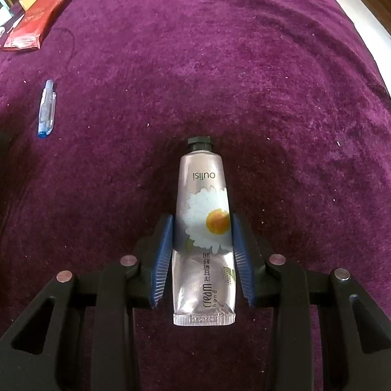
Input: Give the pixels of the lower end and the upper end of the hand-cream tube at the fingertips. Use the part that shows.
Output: 206,326 and 203,136
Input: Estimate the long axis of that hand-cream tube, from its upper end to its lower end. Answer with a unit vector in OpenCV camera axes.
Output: (0.00, 0.93, -0.37)
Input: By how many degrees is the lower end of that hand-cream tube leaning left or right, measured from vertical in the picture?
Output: right by 1°
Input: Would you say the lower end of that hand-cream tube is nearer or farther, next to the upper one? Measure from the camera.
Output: nearer
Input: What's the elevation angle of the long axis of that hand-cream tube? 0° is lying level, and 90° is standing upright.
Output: 11°
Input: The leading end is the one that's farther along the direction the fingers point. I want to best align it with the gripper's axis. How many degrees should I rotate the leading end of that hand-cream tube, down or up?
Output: turn it down by 45°
